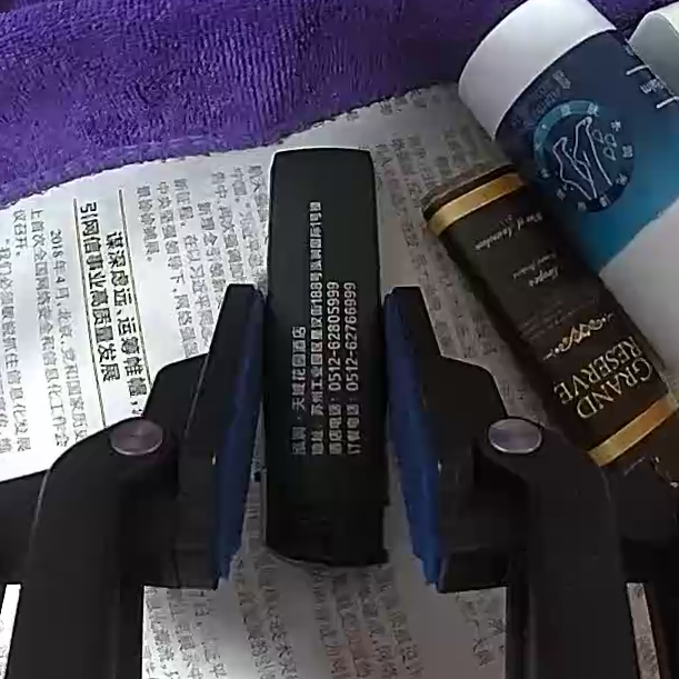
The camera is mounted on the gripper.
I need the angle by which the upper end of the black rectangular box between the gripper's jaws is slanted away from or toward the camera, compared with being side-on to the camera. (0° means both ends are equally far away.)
15 degrees away from the camera
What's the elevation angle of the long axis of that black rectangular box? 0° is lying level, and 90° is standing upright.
3 degrees
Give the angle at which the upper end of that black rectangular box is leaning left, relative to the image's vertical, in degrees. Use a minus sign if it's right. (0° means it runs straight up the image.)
2
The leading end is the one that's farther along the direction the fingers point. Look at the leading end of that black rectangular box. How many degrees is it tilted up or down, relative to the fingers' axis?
42 degrees up
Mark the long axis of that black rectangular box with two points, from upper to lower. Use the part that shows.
(x=317, y=148) and (x=333, y=568)
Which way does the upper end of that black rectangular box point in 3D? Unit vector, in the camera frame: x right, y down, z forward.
(-0.05, -0.96, 0.27)
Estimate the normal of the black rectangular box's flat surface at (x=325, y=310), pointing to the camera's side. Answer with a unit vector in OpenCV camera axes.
(0.00, -0.28, -0.96)
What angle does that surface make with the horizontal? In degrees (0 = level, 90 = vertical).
5 degrees
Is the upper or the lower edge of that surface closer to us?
the lower edge
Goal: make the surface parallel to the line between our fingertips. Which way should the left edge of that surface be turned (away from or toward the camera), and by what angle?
turn it 2 degrees toward the camera
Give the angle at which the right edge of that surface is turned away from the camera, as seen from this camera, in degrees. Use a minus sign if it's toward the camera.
-1
